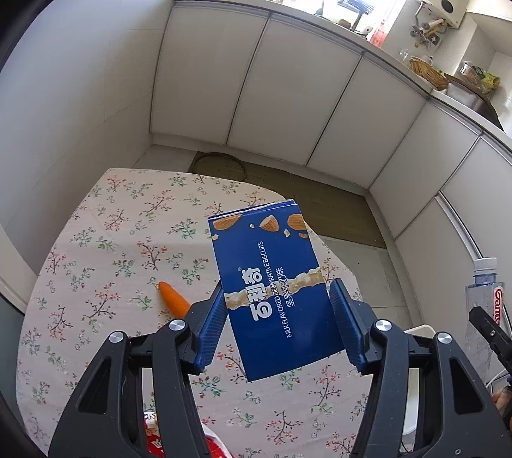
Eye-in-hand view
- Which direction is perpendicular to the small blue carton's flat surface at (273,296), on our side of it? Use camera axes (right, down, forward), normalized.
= x=-0.02, y=-0.41, z=-0.91
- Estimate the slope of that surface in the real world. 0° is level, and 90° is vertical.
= 22°
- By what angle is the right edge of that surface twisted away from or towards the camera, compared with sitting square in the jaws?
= Away from the camera by 4°
